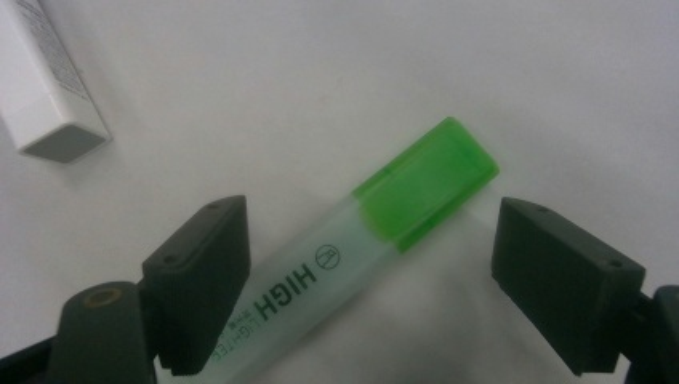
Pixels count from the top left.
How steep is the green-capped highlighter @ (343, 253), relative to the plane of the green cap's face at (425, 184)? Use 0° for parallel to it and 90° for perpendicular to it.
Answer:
1 deg
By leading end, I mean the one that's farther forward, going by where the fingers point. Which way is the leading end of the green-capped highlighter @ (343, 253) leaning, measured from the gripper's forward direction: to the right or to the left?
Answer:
To the right
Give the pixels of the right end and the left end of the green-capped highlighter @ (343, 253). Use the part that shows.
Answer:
(474, 140) and (198, 377)
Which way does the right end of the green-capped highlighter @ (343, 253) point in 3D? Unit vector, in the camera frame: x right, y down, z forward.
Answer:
[0.76, -0.64, 0.07]
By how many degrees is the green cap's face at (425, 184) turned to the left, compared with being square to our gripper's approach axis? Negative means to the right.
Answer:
2
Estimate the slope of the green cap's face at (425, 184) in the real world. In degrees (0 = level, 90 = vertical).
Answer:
2 deg
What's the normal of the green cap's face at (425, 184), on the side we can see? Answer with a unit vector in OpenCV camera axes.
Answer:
[-0.03, -0.17, -0.99]
